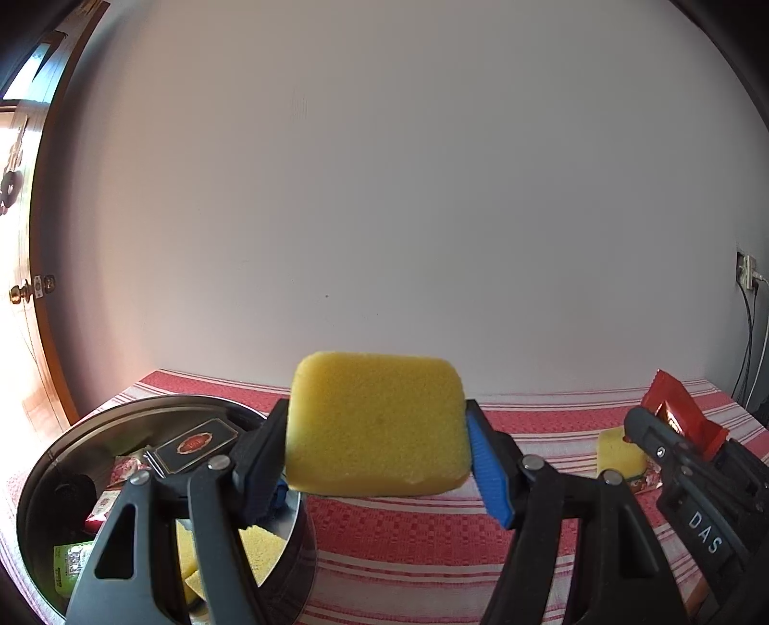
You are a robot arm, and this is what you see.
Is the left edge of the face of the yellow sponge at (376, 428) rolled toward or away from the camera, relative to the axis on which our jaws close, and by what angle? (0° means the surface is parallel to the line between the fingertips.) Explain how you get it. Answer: Normal (right, down, forward): [0.12, -0.60, -0.79]
Line between the fingertips: [1.00, 0.01, 0.04]
Result: 5° toward the camera
